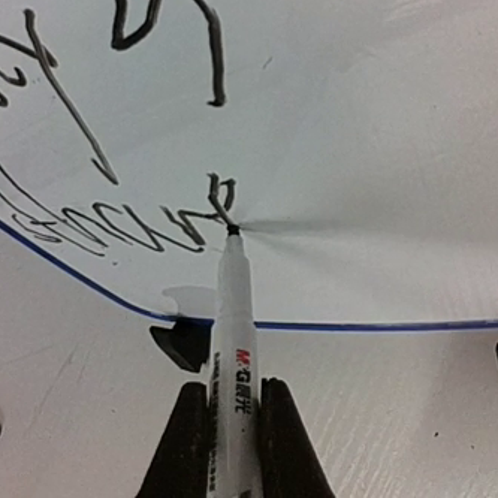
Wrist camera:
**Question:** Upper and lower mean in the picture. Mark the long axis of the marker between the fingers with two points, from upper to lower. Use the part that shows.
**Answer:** (236, 225) and (233, 497)

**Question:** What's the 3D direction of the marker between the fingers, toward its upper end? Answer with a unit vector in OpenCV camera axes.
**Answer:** (-0.02, -0.59, 0.81)

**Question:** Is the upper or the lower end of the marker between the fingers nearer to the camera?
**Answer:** lower

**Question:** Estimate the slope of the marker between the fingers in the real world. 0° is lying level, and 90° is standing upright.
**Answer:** 30°

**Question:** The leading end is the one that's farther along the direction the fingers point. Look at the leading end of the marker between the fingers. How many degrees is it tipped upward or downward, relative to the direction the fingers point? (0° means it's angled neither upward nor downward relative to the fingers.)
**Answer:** down by 2°

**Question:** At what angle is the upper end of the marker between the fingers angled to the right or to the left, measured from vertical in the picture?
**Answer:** right by 1°

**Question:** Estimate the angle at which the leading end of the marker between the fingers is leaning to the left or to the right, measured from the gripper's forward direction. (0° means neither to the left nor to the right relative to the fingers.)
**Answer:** 0°

